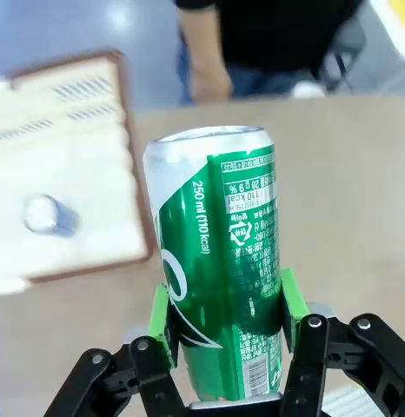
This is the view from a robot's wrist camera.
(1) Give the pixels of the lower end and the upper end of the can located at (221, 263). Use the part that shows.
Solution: (236, 399) and (206, 127)
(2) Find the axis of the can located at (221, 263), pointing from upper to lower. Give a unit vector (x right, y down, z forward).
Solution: [0.12, 0.96, 0.25]
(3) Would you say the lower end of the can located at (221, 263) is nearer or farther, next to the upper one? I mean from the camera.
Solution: farther
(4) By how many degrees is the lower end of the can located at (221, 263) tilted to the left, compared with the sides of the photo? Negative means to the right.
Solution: -6
